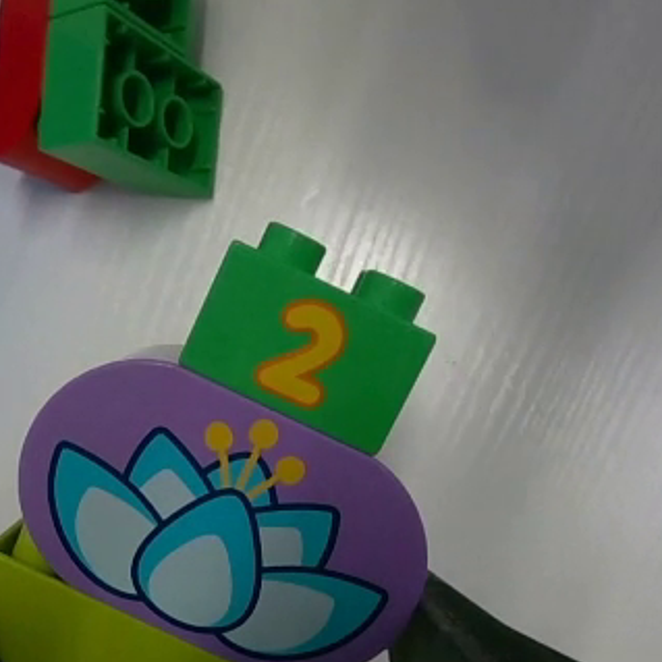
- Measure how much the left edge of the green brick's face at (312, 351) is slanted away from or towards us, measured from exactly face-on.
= Towards by 3°.
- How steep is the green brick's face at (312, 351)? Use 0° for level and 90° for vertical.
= 11°.
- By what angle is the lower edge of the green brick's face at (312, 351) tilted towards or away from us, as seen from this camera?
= Away by 3°.
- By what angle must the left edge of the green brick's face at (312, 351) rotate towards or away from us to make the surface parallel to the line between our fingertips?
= Turn it towards us by 3°.
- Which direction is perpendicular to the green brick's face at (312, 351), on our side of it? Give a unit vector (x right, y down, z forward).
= x=0.07, y=0.03, z=-1.00
